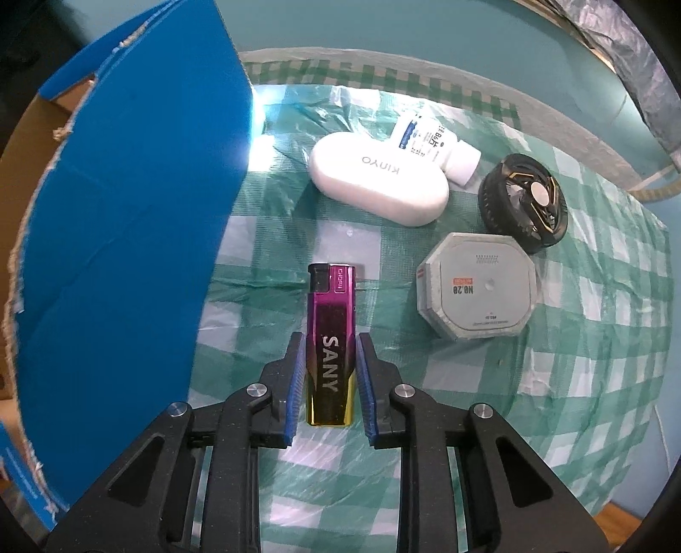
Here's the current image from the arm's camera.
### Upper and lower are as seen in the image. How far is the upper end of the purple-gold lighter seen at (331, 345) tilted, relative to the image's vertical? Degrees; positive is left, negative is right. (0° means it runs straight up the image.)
-2

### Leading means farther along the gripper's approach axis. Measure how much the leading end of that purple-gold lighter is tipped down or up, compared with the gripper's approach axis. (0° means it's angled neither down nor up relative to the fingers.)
71 degrees up

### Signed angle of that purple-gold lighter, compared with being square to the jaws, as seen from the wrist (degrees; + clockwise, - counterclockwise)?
2

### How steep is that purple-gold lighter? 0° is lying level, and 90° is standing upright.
4 degrees

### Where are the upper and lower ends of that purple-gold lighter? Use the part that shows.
(334, 263) and (328, 426)

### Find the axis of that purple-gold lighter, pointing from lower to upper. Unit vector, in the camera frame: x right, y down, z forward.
(0.03, -1.00, 0.06)

